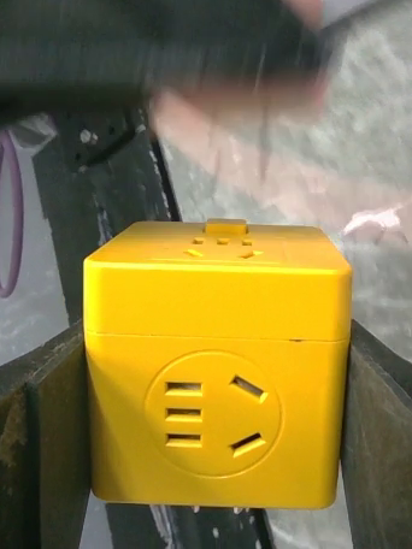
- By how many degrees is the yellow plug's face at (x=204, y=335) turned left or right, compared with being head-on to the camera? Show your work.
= Normal (right, down, forward): (-0.11, 0.22, -0.97)
Result: 7° left.
